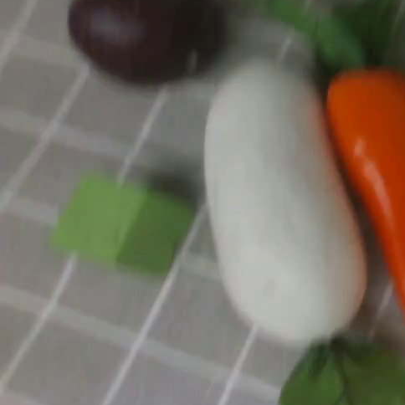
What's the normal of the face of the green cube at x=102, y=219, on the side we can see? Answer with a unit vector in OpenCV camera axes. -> [-0.54, -0.30, -0.79]
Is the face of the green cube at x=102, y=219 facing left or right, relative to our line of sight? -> left
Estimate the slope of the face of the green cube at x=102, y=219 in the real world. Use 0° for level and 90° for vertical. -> 2°
